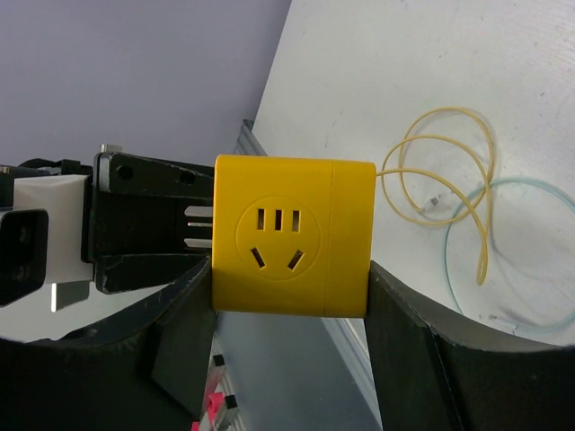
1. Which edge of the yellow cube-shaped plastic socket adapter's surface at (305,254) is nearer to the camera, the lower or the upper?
the upper edge
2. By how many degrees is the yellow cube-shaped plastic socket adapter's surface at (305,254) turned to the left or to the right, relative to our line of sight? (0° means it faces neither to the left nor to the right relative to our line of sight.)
1° to the left
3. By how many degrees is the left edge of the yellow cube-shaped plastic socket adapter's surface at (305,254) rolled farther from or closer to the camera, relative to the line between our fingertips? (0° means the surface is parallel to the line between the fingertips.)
2° farther from the camera
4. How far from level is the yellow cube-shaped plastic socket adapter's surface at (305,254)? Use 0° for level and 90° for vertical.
56°
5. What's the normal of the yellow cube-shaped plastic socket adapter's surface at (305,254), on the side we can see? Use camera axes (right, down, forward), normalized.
(-0.07, 0.10, -0.99)
